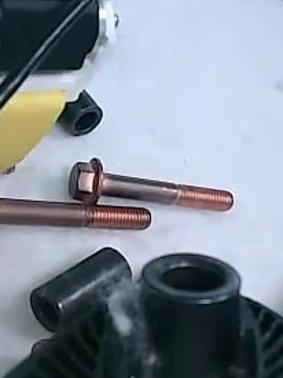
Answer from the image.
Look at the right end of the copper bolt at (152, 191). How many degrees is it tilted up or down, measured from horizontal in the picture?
8° down
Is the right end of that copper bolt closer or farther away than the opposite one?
farther away
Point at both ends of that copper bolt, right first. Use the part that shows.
(233, 202) and (69, 180)
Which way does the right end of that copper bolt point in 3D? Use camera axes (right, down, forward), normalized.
[0.94, 0.13, 0.33]
